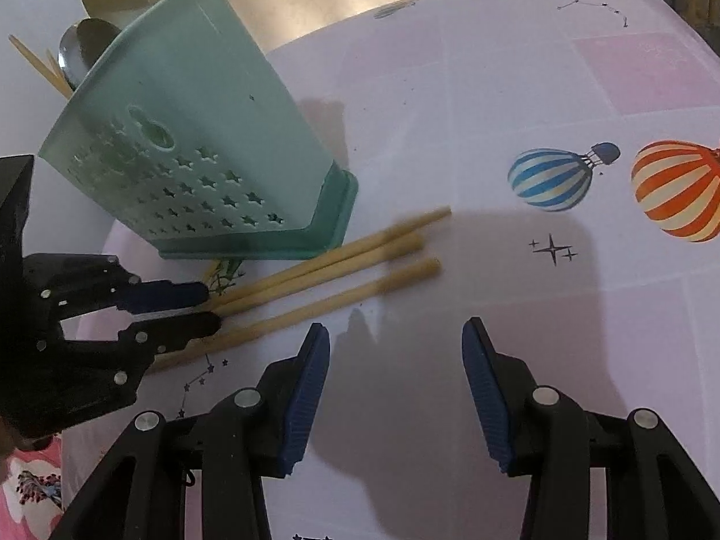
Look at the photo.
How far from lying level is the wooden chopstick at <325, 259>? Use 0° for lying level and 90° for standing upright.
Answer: 2°
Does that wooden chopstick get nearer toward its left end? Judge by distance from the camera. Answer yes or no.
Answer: no
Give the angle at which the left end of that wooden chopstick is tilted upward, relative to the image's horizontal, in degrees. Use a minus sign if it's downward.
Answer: -21
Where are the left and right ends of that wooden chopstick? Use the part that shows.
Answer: <201, 308> and <451, 210>
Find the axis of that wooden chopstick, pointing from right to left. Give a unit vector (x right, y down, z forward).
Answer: (-0.90, 0.34, 0.26)
